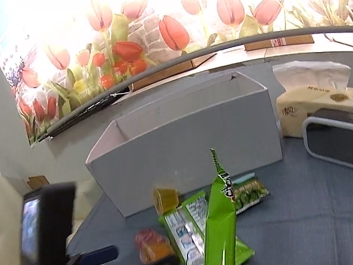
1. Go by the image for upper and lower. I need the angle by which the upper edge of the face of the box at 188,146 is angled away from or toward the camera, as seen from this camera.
24 degrees toward
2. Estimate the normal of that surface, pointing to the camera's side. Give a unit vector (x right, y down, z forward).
(0.01, 0.36, -0.93)
